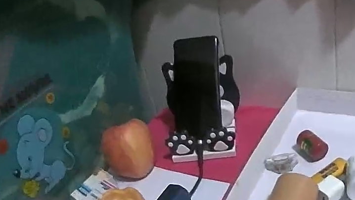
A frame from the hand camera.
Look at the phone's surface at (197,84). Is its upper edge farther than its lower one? Yep
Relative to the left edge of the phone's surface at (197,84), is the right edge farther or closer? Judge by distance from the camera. Closer
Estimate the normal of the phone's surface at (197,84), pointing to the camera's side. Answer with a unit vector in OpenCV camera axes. (-0.31, -0.19, -0.93)
